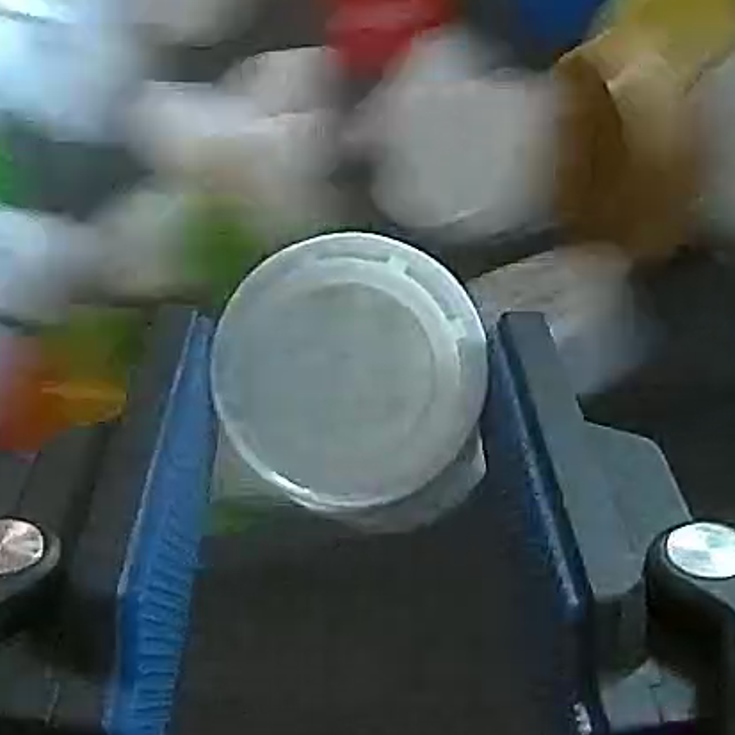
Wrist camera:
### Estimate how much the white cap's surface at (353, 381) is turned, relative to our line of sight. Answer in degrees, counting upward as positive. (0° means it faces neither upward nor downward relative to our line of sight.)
2

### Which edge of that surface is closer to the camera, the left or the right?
Right

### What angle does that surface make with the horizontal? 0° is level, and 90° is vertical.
34°

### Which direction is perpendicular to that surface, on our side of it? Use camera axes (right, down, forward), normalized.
[-0.13, -0.04, -0.99]

